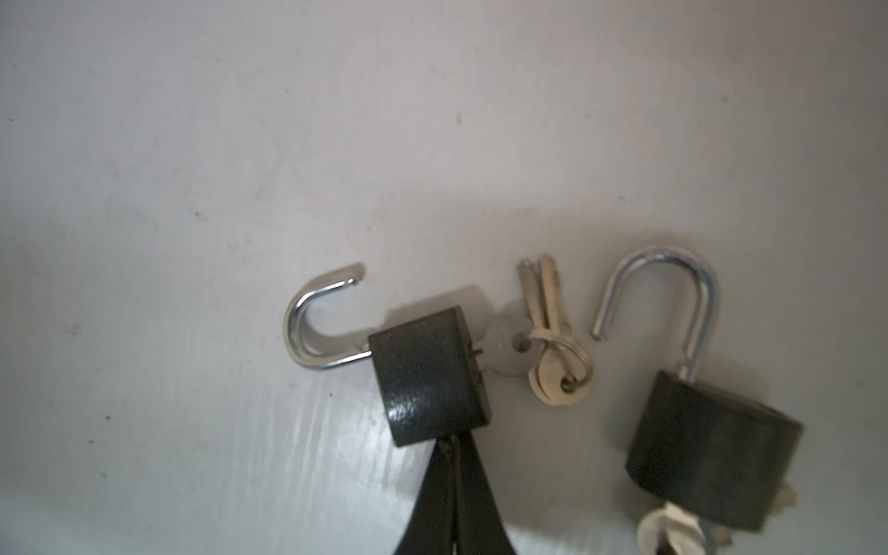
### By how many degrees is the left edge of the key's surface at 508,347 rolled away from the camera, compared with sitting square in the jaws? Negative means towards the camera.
9

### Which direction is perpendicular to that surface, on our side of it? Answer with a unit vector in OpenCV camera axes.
x=-0.18, y=0.04, z=-0.98

